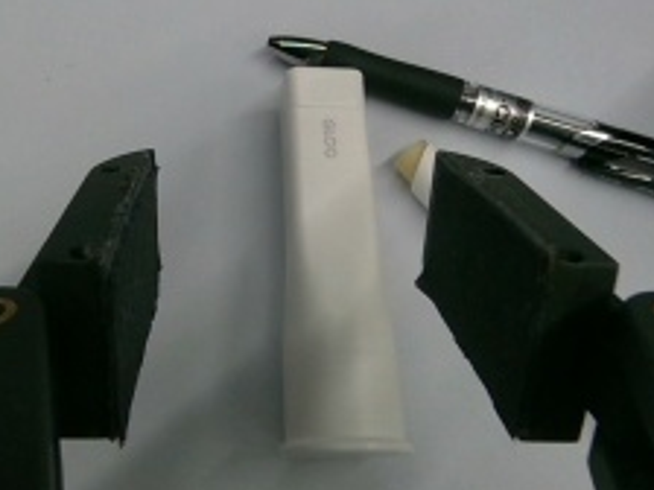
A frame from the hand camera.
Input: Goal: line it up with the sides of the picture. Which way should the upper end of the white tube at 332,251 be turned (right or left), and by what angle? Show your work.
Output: Ends: upper 319,66; lower 345,453
Result: turn it right by 4°
